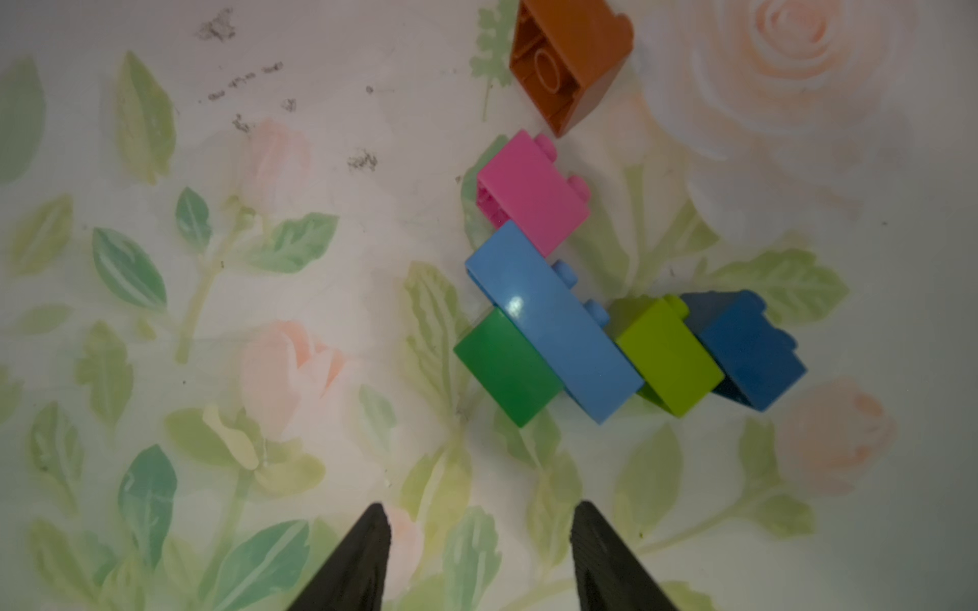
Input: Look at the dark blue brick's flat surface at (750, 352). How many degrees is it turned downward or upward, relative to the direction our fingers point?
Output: 25 degrees upward
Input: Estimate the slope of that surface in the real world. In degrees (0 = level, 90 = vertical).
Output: 4 degrees
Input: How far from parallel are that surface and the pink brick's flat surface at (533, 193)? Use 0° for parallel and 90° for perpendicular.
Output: 3 degrees
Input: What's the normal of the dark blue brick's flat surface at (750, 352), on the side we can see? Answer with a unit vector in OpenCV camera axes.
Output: (0.04, -0.02, -1.00)
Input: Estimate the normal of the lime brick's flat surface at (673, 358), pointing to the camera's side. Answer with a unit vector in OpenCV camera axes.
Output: (0.01, 0.00, -1.00)
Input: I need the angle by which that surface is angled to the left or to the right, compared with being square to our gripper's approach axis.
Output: 0 degrees
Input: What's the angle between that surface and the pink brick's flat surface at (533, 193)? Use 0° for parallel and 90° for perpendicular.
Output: 3 degrees
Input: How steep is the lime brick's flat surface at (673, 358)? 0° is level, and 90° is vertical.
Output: 3 degrees
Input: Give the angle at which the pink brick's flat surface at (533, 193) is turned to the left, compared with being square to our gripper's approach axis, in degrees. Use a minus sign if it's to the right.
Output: -3
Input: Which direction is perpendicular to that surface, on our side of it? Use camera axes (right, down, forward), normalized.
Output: (0.07, 0.02, -1.00)
